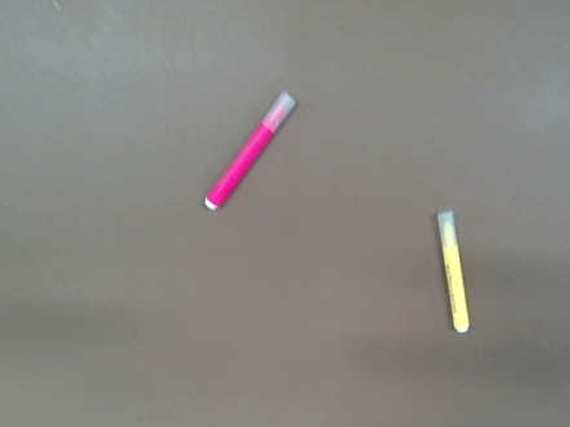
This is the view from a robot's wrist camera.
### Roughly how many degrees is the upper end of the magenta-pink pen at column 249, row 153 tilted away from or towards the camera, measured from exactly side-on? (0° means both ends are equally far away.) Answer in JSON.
{"direction": "towards", "degrees": 1}

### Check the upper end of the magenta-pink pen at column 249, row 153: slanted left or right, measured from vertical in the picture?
right

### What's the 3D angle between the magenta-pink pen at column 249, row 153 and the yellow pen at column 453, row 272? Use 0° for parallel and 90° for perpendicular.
52°

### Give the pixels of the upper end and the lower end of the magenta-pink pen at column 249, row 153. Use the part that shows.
column 291, row 96 and column 209, row 208

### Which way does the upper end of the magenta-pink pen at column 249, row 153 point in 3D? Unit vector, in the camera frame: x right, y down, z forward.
x=0.61, y=-0.79, z=-0.06

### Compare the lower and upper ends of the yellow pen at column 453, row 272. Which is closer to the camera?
the upper end

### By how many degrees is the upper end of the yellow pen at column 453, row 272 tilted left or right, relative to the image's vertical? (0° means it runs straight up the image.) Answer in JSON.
{"direction": "left", "degrees": 9}

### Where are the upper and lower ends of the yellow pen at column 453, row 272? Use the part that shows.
column 444, row 212 and column 463, row 332

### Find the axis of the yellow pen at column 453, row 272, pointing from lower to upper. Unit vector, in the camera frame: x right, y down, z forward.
x=-0.24, y=-0.97, z=-0.10

